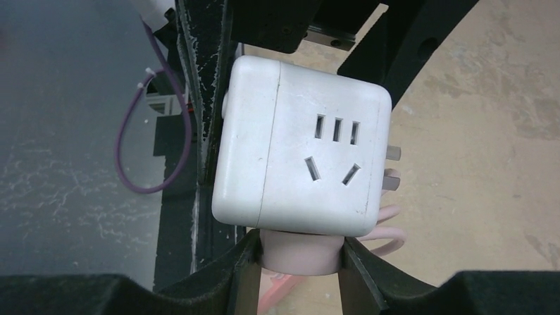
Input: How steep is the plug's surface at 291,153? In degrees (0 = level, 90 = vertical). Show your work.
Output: Normal (right, down, forward): x=0.18, y=-0.06, z=-0.98
Up: x=-0.07, y=-0.42, z=-0.91
Result: 26°.
